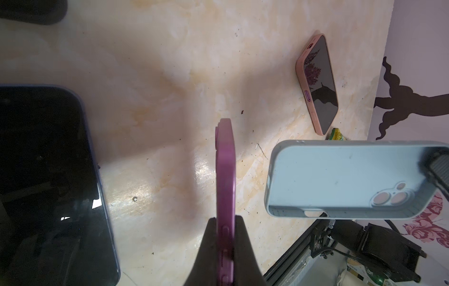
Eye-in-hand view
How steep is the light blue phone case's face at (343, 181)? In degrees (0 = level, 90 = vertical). 37°
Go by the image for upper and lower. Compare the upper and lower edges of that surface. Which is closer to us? The upper edge
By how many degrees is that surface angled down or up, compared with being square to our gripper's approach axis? 1° up
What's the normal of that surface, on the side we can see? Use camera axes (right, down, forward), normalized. (0.02, 0.47, -0.88)
